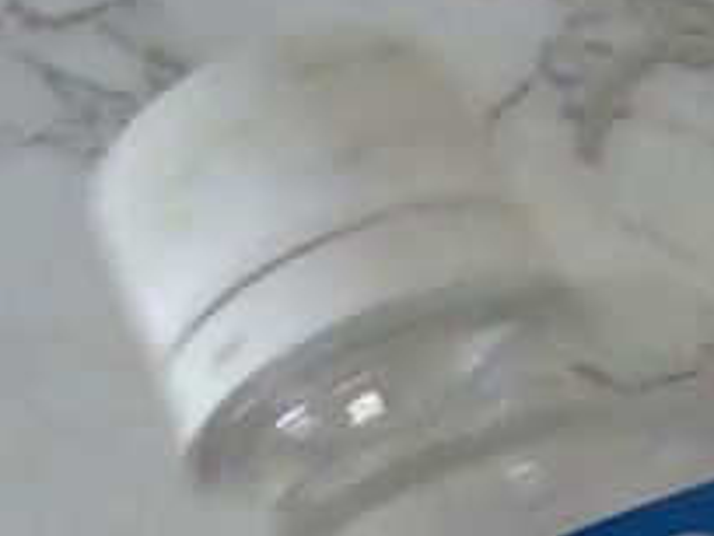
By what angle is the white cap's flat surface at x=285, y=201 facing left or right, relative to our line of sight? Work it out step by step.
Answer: Normal (right, down, forward): (-0.05, -0.40, -0.92)
Result: Left by 6°.
